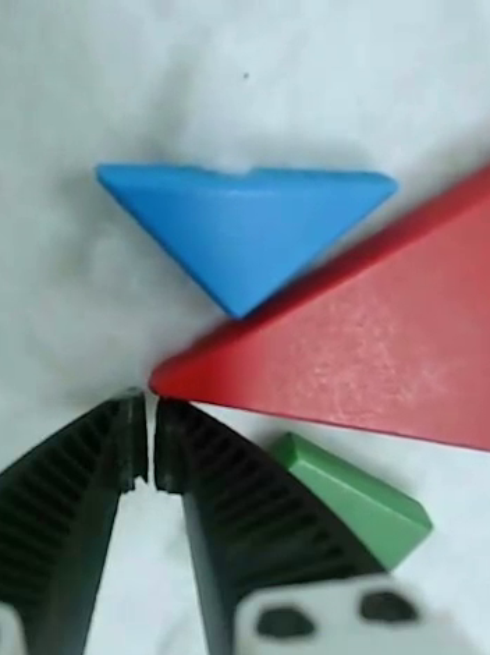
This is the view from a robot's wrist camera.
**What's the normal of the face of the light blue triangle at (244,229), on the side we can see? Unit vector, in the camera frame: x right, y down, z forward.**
[0.23, 0.45, -0.86]

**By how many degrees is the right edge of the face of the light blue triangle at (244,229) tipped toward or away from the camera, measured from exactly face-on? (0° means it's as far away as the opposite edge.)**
14 degrees away from the camera.

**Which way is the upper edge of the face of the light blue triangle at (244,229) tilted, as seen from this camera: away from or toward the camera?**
Toward the camera.

